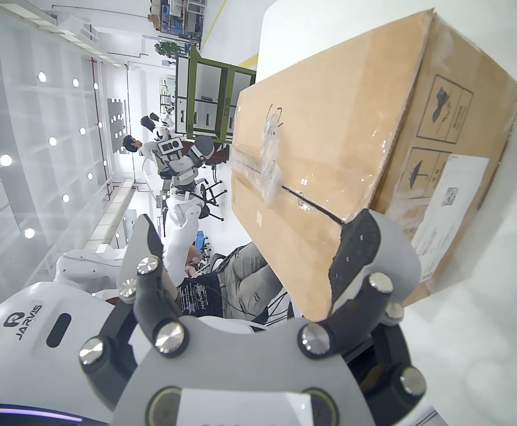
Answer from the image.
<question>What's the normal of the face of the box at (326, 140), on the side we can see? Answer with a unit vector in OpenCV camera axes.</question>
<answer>[-0.91, 0.08, -0.40]</answer>
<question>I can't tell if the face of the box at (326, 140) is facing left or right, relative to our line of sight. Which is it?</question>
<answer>left</answer>
